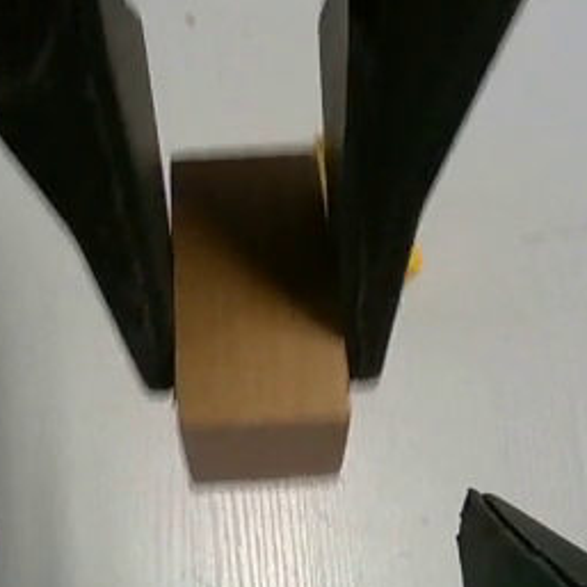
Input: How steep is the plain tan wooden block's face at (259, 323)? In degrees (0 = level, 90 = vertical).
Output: 11°
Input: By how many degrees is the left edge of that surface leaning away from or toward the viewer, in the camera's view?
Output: 3° toward the viewer
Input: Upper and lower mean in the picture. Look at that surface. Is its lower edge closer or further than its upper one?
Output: Closer
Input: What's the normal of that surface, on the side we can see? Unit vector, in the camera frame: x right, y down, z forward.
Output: (0.09, -0.50, -0.86)
